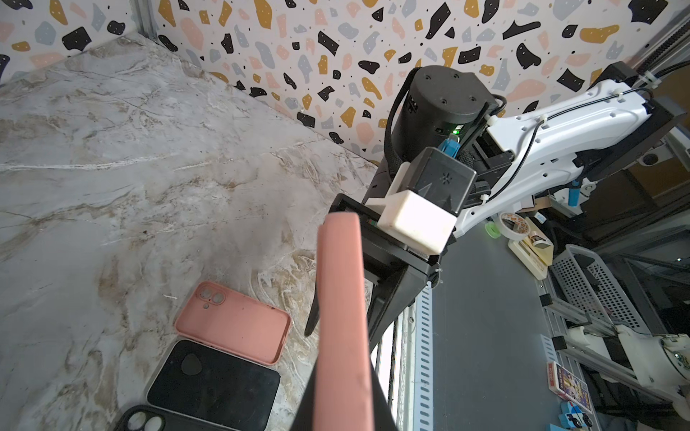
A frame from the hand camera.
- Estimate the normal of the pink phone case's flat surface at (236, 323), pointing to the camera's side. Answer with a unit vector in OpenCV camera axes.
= x=0.41, y=-0.55, z=-0.73
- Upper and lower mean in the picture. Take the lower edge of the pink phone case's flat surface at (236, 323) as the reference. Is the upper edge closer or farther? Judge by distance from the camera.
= farther
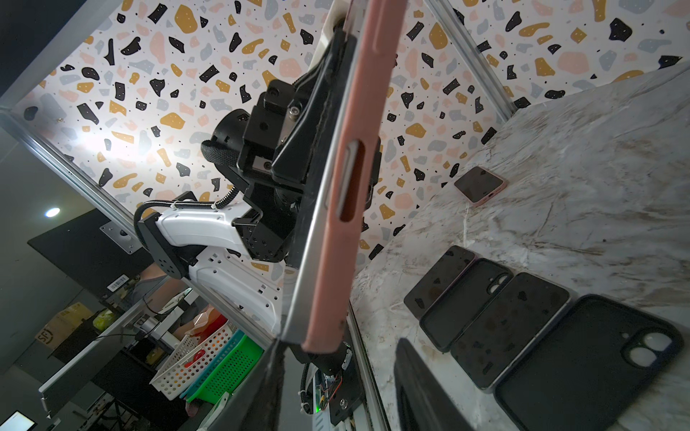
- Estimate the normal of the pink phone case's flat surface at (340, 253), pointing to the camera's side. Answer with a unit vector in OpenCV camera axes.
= x=0.32, y=0.10, z=-0.94
